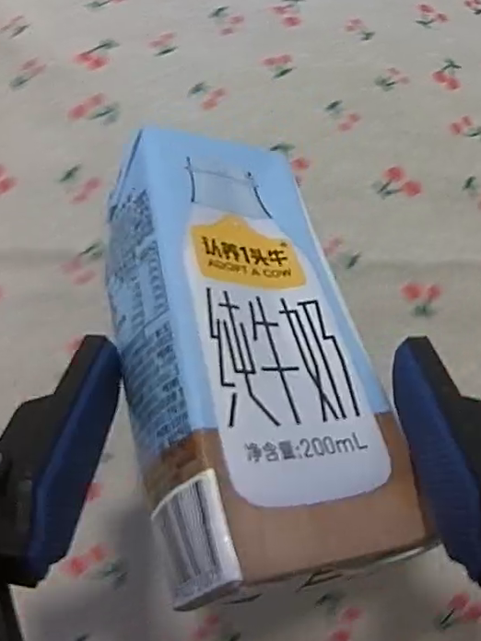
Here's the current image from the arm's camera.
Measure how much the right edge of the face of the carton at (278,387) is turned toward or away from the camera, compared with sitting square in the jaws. 24° away from the camera
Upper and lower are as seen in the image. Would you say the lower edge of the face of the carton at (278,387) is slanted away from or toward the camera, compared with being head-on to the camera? toward the camera
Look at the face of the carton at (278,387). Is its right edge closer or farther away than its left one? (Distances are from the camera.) farther away
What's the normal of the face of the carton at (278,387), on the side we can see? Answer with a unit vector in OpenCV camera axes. (0.40, -0.50, -0.77)
